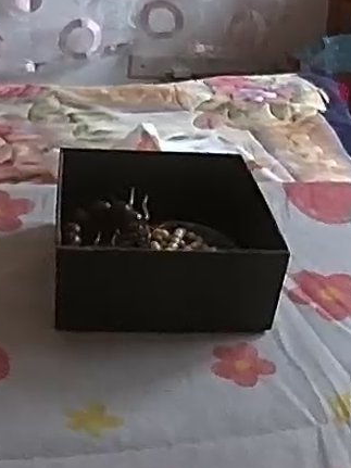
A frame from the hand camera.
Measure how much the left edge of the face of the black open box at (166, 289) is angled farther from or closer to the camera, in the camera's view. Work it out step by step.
Normal (right, down, forward): (0.14, 0.55, -0.82)
Result: 9 degrees closer
